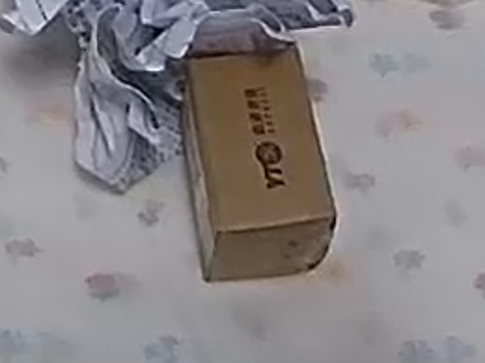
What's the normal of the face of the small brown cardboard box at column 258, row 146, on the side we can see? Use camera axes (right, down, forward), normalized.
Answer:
(0.08, -0.43, -0.90)
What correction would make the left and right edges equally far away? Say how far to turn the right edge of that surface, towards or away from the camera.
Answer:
turn it towards the camera by 6 degrees
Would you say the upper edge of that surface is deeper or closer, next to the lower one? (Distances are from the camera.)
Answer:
deeper
